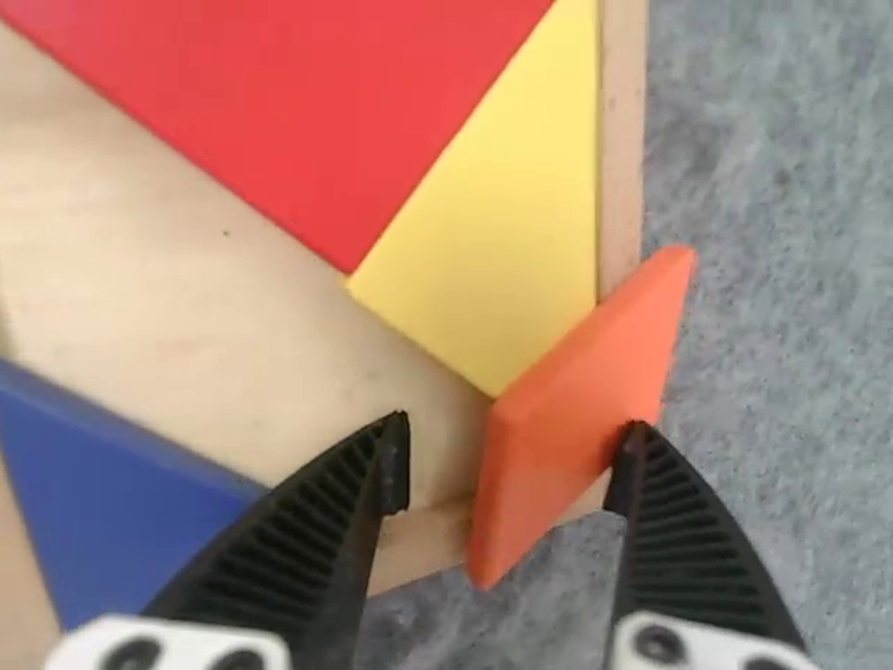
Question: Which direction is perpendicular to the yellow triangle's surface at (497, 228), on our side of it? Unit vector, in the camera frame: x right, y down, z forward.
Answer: x=0.45, y=0.28, z=-0.85

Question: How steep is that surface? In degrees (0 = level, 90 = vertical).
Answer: 3 degrees.

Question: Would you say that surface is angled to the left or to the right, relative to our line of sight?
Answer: Right.

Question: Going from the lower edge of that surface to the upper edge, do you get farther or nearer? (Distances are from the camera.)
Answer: Nearer.

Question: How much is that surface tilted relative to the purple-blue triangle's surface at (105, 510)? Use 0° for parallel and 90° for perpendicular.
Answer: 3 degrees.

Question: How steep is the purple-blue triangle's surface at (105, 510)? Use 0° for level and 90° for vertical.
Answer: 0 degrees.

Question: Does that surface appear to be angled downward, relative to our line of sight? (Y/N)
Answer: Y

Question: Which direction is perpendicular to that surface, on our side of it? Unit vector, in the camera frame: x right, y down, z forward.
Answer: x=0.42, y=0.25, z=-0.87

